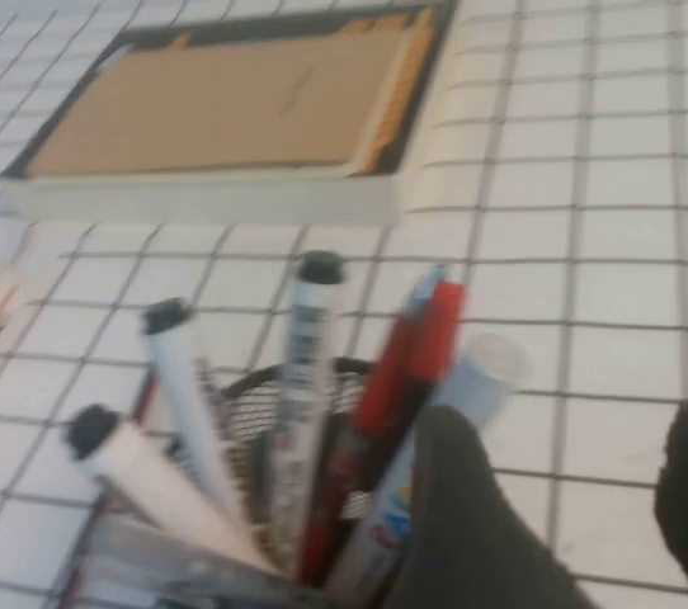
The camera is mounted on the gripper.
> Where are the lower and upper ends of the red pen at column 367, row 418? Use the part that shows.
column 296, row 578 and column 437, row 264
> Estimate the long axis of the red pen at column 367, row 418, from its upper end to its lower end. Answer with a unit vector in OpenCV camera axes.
(-0.32, 0.82, 0.48)
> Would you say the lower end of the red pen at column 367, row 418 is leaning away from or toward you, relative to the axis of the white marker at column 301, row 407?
Away.
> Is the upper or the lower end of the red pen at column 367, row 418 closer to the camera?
Upper.
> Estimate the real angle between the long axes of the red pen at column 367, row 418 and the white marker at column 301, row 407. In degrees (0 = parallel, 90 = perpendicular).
17°.
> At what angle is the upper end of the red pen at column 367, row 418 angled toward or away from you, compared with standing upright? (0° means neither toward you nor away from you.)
Away by 9°.
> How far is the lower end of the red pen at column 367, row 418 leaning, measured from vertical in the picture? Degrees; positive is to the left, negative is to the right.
24
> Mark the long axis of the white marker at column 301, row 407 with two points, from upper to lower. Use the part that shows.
column 320, row 251 and column 280, row 573
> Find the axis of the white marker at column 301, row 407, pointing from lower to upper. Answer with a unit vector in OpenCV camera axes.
(0.13, -0.95, -0.30)
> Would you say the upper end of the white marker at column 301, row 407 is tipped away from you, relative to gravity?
Yes.
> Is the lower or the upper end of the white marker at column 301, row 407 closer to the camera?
Upper.
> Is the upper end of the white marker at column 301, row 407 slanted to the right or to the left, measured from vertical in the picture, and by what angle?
Right by 7°.
